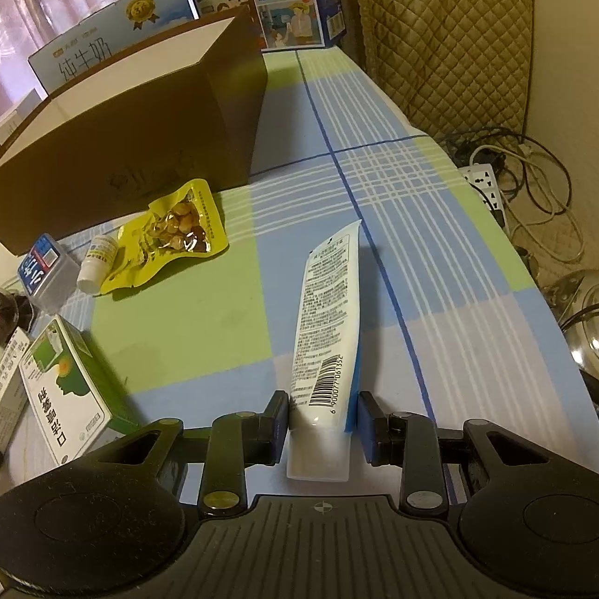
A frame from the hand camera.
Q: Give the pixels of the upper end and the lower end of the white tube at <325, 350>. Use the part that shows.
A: <335, 217> and <315, 481>
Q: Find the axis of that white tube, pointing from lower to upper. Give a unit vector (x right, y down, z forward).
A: x=0.11, y=-0.81, z=0.58
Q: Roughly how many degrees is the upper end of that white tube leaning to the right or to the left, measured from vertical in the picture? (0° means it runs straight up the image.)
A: to the right by 4°
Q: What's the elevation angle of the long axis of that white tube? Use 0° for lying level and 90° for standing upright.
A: 6°
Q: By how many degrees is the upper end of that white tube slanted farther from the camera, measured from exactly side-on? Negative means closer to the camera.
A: 33
